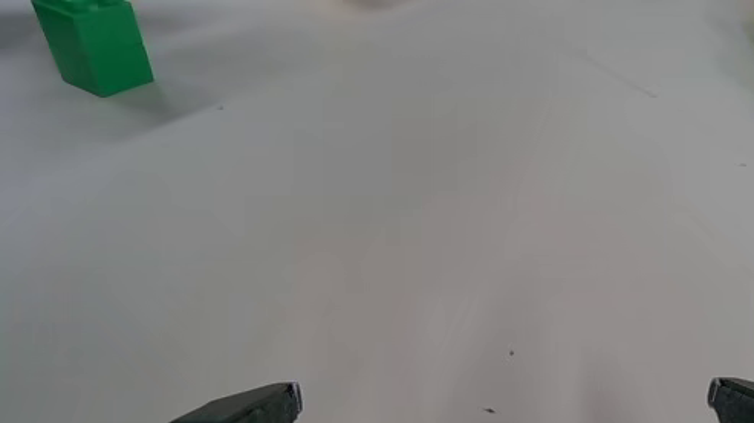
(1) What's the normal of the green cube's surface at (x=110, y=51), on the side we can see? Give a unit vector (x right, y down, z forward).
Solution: x=0.78, y=0.46, z=-0.42
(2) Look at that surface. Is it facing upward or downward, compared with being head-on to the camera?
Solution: Downward.
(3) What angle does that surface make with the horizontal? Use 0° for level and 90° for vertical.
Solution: 79°.
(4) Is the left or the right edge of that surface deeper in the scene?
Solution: The right edge.
